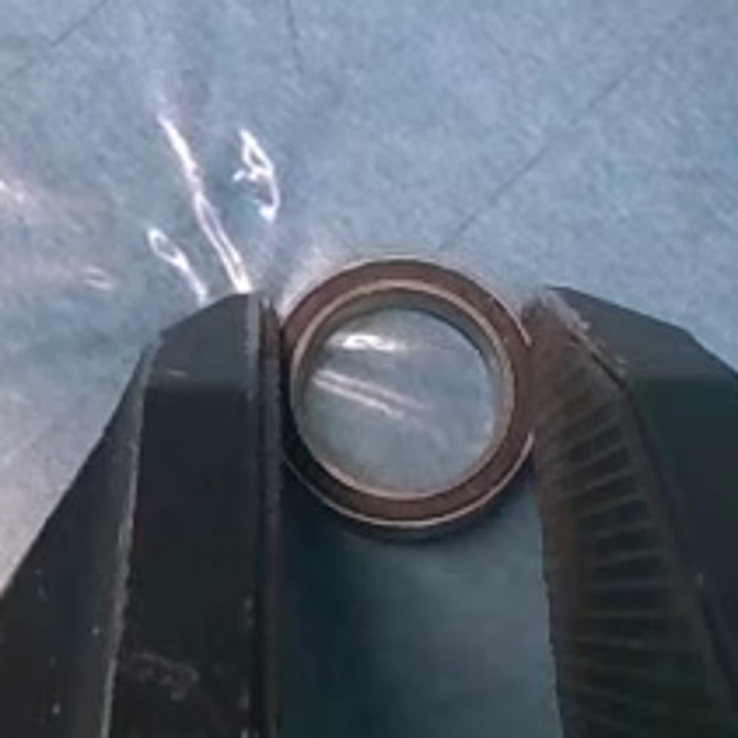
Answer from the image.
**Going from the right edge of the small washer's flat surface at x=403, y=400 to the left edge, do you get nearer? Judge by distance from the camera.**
yes

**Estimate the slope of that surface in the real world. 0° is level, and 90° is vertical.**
2°

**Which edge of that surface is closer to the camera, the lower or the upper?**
the lower edge

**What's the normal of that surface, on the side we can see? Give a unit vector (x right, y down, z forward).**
x=0.19, y=-0.24, z=-0.95

